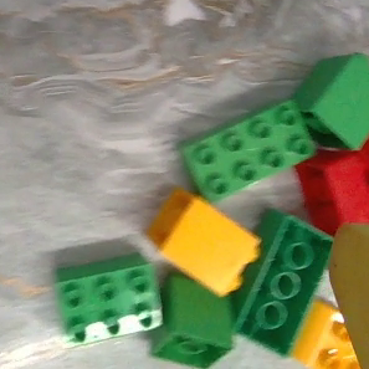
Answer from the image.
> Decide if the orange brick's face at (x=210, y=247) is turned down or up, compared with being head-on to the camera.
Down.
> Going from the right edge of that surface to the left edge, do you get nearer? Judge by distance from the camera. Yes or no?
Yes.
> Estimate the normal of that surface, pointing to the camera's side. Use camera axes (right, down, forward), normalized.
x=0.30, y=0.13, z=-0.94
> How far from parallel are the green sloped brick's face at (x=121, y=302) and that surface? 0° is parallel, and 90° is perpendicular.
8°.
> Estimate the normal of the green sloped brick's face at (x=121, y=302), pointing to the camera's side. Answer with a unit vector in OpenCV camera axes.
x=0.26, y=0.00, z=-0.97
